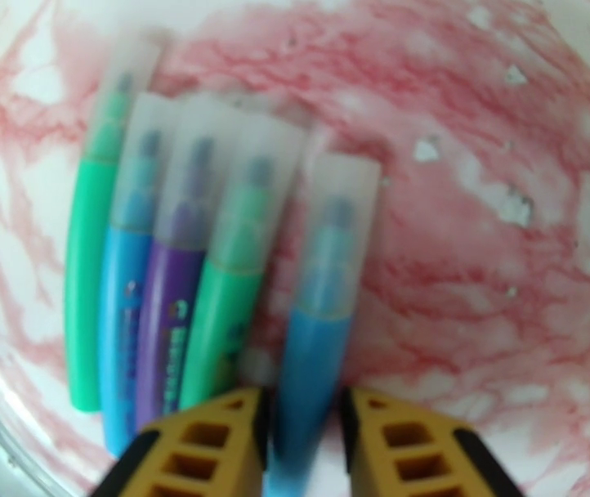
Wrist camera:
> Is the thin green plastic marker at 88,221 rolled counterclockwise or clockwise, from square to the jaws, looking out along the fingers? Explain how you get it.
Ends: upper 137,37; lower 86,411
Axis, lower to upper (right, down, forward): [0.25, -0.96, -0.16]
Fingers: [0.03, -0.49, 0.87]
Result: CW
